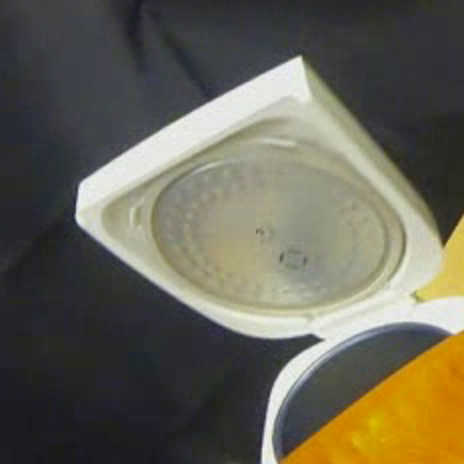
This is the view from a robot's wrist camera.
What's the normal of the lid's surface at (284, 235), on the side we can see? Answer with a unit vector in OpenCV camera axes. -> x=-0.19, y=0.73, z=-0.66
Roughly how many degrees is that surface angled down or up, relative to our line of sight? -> 48° down
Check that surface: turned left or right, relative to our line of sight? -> left
